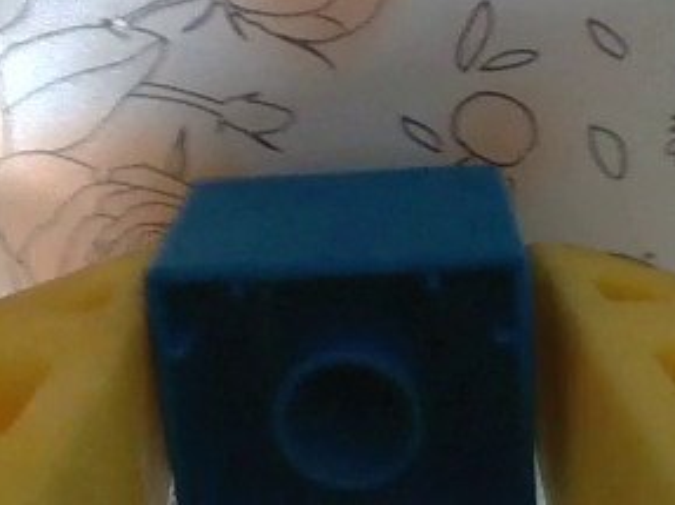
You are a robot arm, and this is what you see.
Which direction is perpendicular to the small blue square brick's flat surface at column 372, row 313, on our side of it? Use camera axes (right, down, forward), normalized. x=-0.02, y=0.43, z=-0.90
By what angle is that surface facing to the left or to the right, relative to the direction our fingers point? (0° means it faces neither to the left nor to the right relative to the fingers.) 1° to the left.
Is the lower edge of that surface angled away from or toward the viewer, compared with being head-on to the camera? Away from the viewer.
